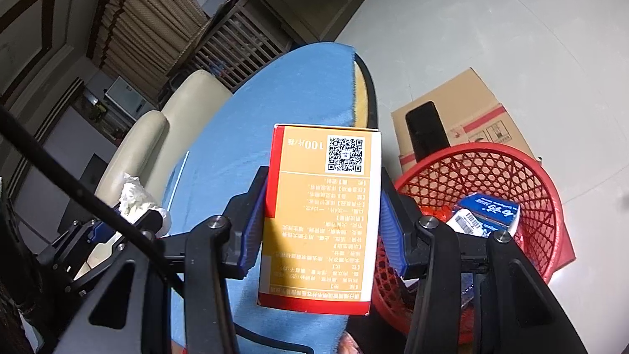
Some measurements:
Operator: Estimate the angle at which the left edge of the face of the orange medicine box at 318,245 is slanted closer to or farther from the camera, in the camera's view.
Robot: 3° farther
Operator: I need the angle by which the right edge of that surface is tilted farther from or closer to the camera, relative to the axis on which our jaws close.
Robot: 3° closer
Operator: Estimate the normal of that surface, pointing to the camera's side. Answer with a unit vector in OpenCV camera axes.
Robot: (-0.06, -0.18, -0.98)
